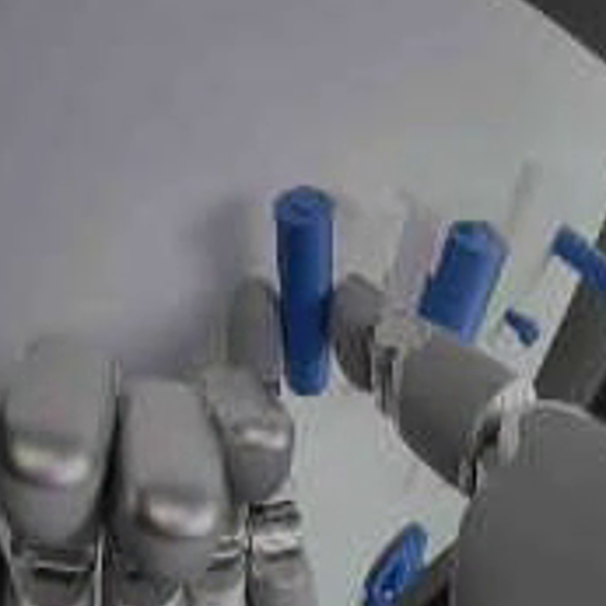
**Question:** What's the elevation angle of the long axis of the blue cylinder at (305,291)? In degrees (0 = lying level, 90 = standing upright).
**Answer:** 2 degrees

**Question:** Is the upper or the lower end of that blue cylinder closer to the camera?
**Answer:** the upper end

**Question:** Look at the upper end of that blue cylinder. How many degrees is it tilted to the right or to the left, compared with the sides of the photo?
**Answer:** 3 degrees to the left

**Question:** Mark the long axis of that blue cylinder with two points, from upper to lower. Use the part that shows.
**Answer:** (300,187) and (311,394)

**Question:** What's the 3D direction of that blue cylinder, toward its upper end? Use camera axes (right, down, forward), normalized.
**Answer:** (-0.06, -0.74, -0.66)

